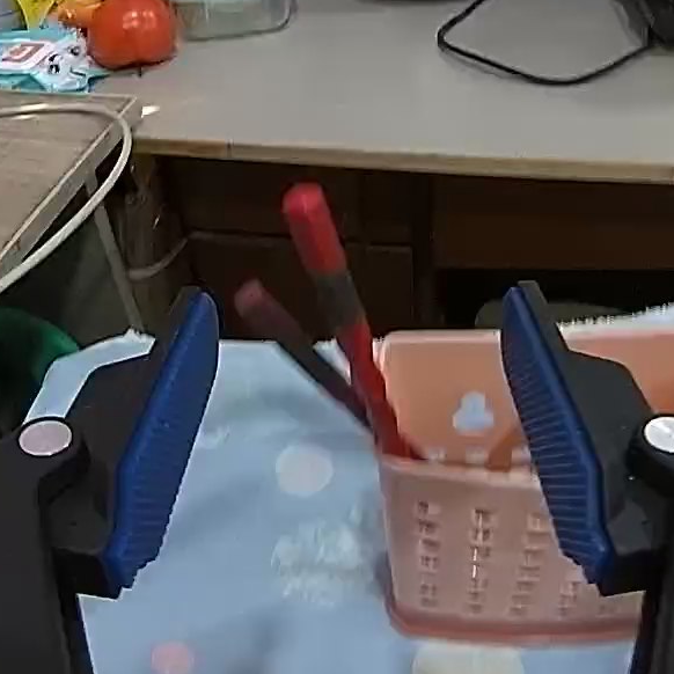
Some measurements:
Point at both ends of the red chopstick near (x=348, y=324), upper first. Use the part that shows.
(x=298, y=183) and (x=400, y=462)
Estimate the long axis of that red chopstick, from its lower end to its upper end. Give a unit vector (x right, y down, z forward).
x=-0.24, y=-0.63, z=-0.74
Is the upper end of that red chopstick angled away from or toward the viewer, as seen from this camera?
Toward the viewer
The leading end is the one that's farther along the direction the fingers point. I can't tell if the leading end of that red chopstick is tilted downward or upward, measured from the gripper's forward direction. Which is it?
Downward
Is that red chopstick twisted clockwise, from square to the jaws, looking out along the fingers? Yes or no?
No
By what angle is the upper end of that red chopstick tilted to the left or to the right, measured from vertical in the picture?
To the left by 20°
